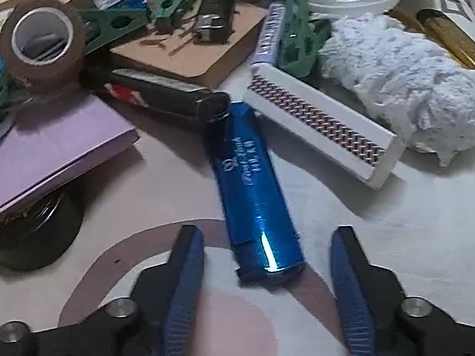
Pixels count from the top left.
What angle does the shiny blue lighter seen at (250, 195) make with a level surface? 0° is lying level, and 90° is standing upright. 3°
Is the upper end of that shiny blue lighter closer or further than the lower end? Further
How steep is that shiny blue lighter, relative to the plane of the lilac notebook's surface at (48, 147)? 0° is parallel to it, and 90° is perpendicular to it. 13°
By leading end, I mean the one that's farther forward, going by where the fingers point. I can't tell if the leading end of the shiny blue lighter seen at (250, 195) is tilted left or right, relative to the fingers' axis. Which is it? Left
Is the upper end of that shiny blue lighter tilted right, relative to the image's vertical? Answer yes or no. No
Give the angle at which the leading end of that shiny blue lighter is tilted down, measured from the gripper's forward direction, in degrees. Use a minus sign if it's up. -33
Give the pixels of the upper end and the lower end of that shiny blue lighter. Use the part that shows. (225, 104) and (277, 284)
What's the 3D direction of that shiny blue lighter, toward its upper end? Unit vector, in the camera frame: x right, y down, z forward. x=-0.21, y=-0.78, z=0.59
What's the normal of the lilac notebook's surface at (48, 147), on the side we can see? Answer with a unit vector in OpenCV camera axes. x=-0.14, y=-0.74, z=-0.66
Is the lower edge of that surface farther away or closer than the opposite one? Closer
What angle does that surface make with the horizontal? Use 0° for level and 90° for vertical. 10°
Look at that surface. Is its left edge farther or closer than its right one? Farther
